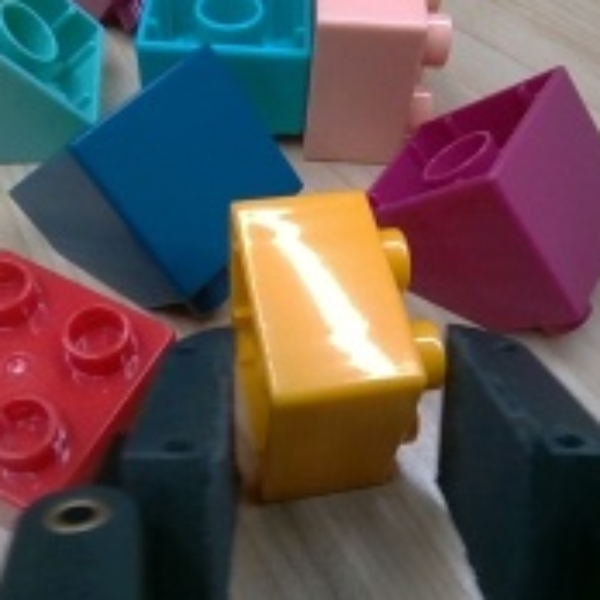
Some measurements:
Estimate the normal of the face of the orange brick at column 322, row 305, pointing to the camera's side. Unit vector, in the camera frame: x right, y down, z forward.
x=0.08, y=-0.52, z=-0.85
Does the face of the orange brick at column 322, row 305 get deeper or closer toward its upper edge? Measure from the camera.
Deeper.
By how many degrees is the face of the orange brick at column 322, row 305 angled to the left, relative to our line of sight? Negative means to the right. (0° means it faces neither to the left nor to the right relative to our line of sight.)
-7
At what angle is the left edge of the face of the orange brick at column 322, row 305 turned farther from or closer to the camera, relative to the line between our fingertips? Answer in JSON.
{"direction": "closer", "degrees": 3}
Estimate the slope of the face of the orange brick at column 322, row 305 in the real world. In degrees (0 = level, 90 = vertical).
4 degrees.
